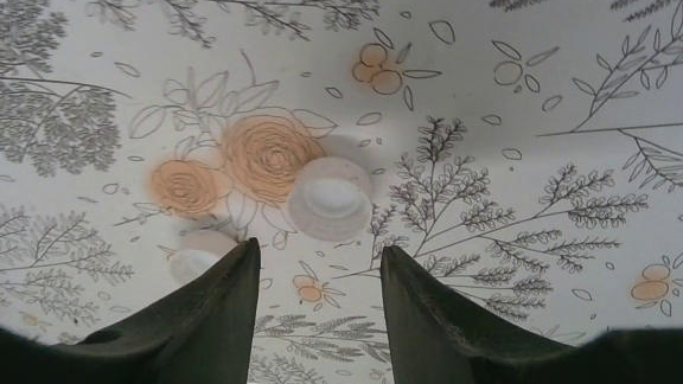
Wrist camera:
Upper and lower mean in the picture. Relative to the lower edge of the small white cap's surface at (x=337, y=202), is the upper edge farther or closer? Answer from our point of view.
closer

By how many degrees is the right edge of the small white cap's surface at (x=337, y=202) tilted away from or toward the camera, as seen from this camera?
toward by 10 degrees

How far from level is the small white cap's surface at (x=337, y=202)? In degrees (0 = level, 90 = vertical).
23 degrees

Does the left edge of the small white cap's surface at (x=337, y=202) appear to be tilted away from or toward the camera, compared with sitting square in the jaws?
away

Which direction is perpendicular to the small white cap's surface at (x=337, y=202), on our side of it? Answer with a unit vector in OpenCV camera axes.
(-0.17, 0.22, -0.96)

